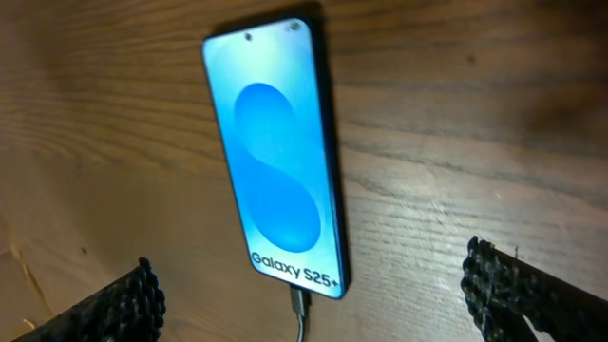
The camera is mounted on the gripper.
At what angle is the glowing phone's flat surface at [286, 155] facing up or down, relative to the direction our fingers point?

Down by 1°.

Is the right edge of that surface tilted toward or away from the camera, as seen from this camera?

Toward.

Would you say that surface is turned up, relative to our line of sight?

No.

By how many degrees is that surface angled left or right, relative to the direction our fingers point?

Left by 32°.

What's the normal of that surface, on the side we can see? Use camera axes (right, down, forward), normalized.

[-0.53, 0.36, -0.77]

